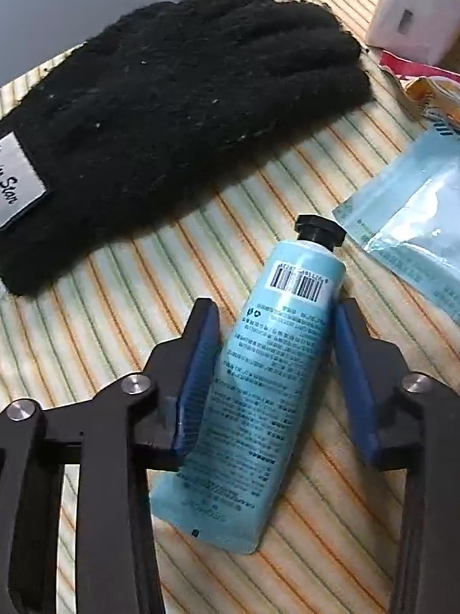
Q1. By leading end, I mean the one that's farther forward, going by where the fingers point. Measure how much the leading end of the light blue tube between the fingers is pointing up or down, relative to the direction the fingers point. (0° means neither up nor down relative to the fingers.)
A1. 50 degrees up.

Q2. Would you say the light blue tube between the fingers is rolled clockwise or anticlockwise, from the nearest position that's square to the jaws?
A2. Clockwise.

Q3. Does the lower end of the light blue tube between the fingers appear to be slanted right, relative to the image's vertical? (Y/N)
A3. N

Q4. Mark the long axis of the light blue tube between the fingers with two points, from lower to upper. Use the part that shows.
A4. (x=202, y=543) and (x=322, y=218)

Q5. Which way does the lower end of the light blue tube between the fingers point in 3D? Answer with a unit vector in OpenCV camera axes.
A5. x=-0.36, y=0.92, z=-0.12

